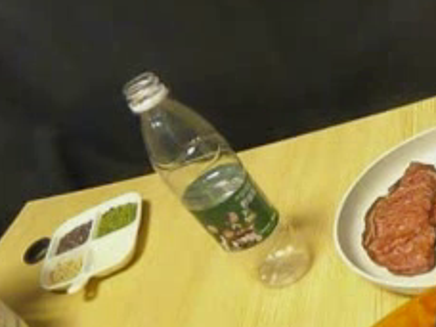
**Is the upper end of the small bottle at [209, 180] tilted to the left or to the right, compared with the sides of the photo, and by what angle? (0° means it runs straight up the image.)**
38 deg left

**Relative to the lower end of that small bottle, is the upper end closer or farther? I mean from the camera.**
closer

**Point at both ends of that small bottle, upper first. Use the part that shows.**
[135, 76] and [292, 279]

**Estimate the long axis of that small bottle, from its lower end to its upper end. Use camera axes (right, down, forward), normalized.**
x=-0.52, y=-0.79, z=-0.32

